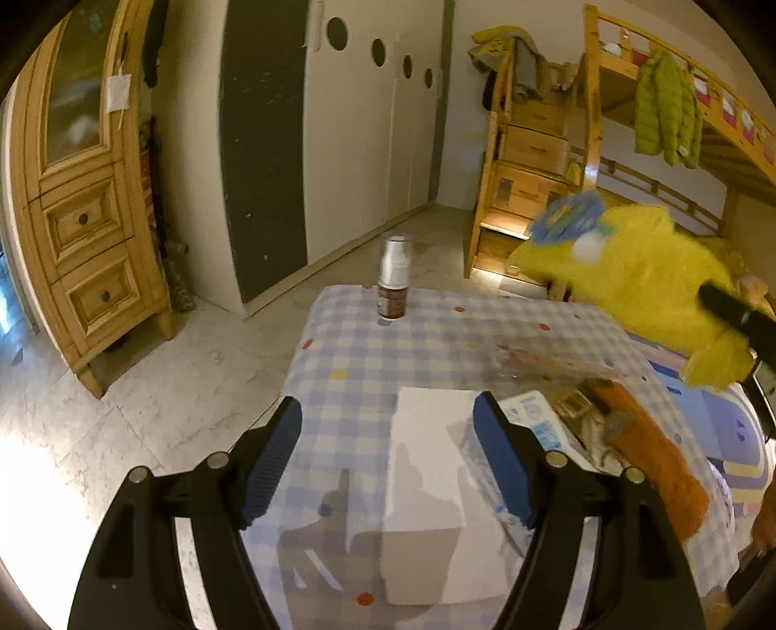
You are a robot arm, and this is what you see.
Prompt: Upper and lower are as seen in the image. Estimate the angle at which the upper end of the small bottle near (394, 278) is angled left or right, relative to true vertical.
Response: right by 1°

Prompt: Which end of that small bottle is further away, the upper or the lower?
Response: lower

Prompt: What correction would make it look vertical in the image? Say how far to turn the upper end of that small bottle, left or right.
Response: turn it left by 5°

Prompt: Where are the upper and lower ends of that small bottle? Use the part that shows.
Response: (398, 235) and (390, 321)

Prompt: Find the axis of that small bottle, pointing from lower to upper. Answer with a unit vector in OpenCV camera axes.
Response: [0.08, -0.89, -0.44]

